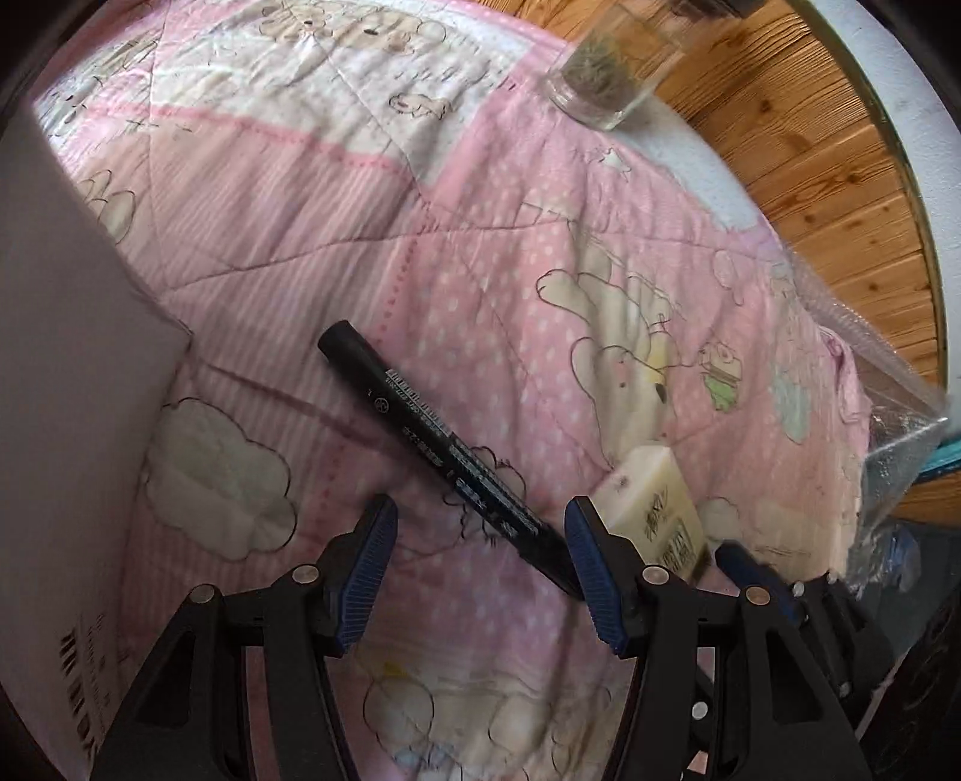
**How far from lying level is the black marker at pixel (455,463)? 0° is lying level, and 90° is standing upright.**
4 degrees

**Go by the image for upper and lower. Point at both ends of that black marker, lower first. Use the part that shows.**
(590,591) and (328,328)

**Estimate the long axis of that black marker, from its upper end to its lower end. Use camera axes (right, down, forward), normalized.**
x=0.69, y=0.72, z=0.06

